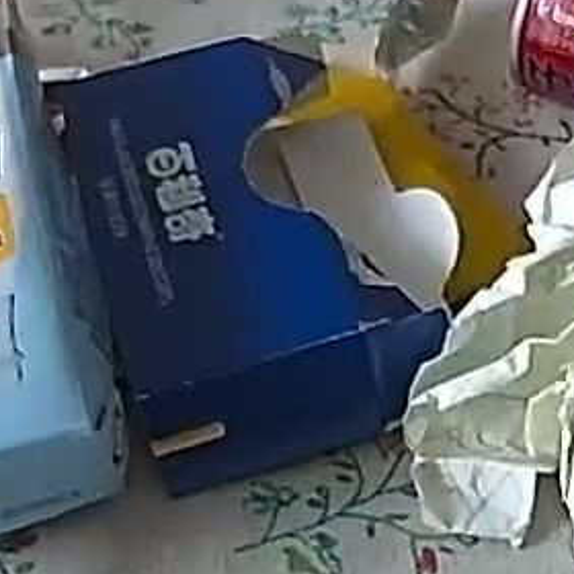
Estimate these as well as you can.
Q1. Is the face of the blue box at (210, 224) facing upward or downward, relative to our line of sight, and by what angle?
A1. 39 degrees upward.

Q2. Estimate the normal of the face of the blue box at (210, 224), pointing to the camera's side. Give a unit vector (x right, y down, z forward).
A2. (-0.03, -0.59, -0.81)

